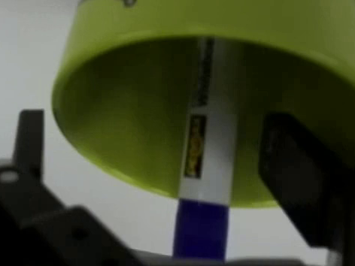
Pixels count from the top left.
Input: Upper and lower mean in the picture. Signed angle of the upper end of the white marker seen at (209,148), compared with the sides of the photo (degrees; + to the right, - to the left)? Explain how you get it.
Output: Ends: upper (220,39); lower (198,261)
Result: 6
